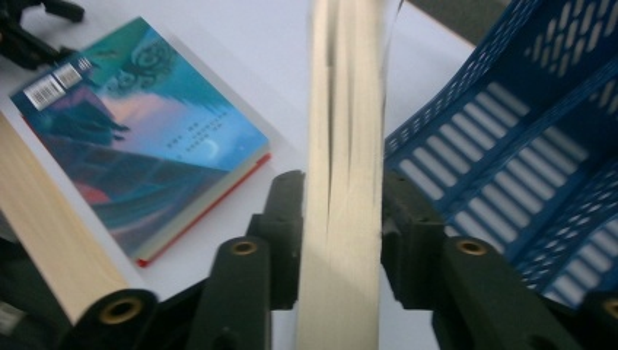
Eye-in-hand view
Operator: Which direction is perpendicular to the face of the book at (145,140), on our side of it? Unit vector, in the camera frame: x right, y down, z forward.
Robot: [0.00, -0.35, -0.94]
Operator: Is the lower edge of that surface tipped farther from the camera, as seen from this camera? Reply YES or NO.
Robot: NO
